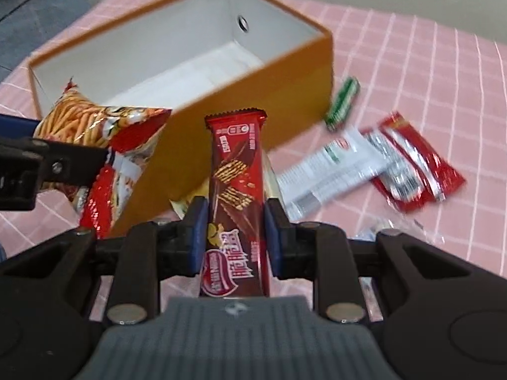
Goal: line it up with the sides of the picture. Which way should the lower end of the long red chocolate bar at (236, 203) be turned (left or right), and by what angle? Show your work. Ends: lower (234, 298); upper (237, 108)
Result: turn it right by 1 degree
